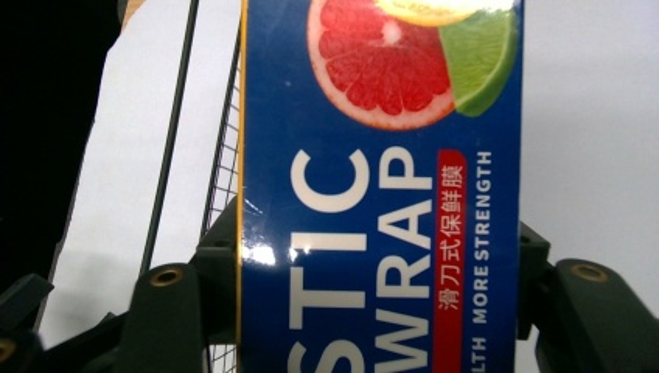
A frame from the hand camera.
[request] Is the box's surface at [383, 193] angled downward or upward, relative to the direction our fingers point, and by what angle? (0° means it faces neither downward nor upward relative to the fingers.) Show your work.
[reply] Normal (right, down, forward): (-0.06, 0.02, -1.00)
Fingers: (-0.01, -0.31, 0.95)
Result: upward by 17°
